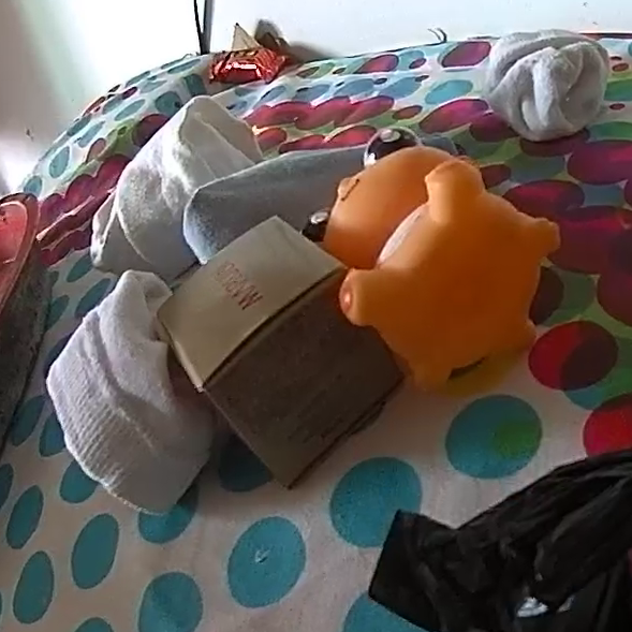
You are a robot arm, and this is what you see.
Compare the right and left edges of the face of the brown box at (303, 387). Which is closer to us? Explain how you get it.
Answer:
Normal (right, down, forward): [0.46, 0.35, -0.81]
Result: The left edge
